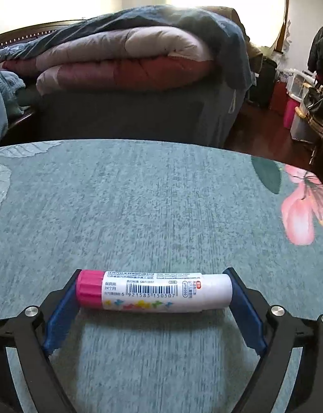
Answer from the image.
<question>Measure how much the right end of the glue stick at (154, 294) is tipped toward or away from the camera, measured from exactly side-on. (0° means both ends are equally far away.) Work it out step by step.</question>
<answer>Ends: right (232, 293); left (76, 286)
Axis, left to right (right, down, forward): (1.00, 0.07, 0.07)
Result: 4 deg away from the camera</answer>
